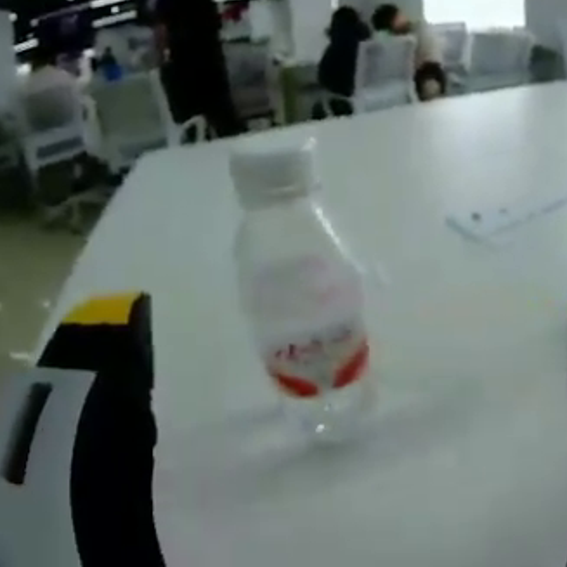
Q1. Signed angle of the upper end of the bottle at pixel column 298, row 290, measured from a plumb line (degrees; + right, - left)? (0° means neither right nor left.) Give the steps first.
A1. Ends: upper column 268, row 135; lower column 339, row 440
Axis, lower to upper (right, down, forward): (-0.19, -0.89, -0.40)
Up: (-0.19, -0.77, -0.61)
Result: 1

